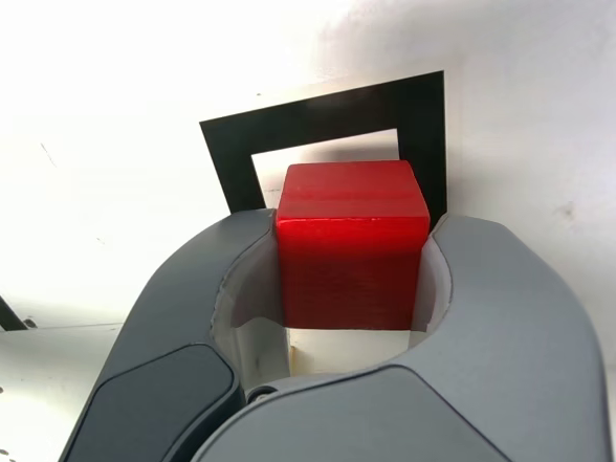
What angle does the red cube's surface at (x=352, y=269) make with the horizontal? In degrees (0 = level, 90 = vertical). 5 degrees
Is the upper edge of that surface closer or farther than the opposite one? closer
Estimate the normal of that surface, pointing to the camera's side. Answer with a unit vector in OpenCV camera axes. [-0.07, 0.46, -0.88]
